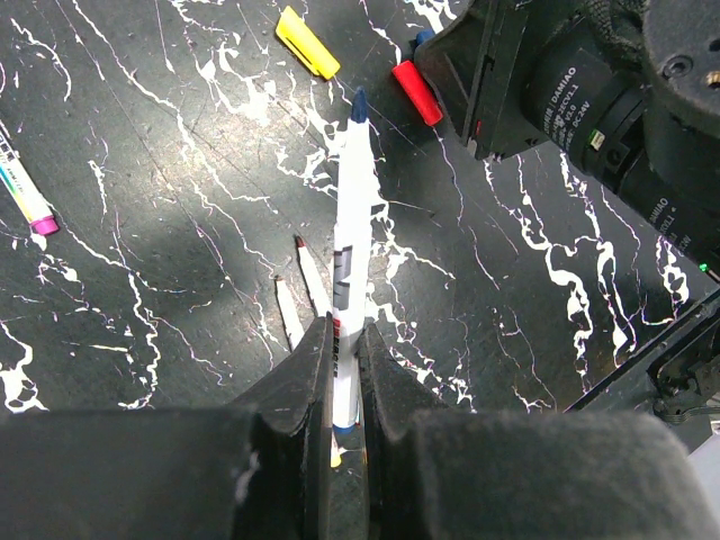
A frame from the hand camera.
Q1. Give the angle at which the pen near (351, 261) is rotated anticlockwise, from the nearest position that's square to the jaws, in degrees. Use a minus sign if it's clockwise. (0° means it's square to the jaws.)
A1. -3

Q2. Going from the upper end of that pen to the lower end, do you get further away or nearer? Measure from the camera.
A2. Further away.

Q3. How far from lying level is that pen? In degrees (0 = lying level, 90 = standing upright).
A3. 26°.

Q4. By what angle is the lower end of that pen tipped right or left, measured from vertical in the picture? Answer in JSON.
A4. {"direction": "left", "degrees": 3}

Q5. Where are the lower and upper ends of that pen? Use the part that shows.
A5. (343, 431) and (360, 88)

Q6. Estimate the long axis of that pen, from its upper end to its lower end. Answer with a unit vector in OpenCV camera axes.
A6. [-0.05, 0.82, 0.58]

